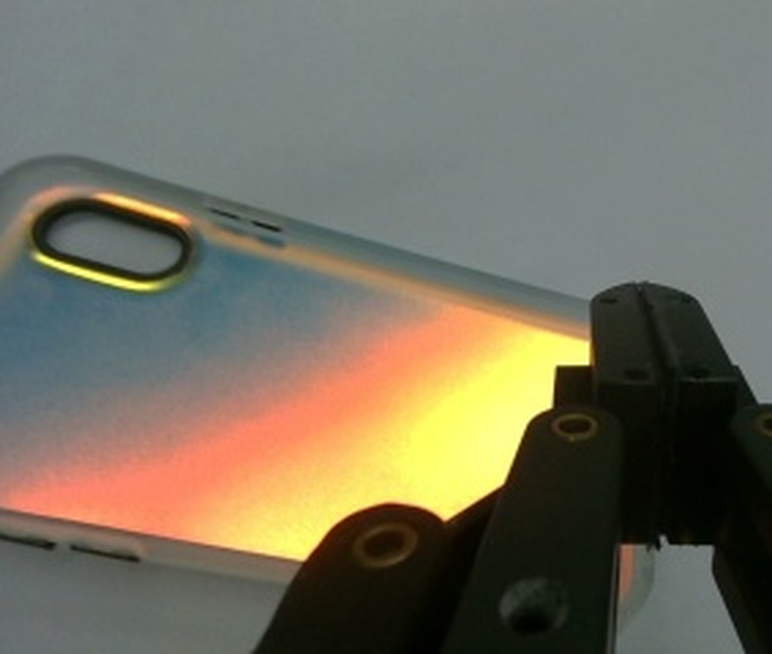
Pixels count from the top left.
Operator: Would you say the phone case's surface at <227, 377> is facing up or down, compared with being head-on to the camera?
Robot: up
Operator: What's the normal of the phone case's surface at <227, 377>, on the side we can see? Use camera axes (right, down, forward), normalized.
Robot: x=0.00, y=-0.47, z=-0.88
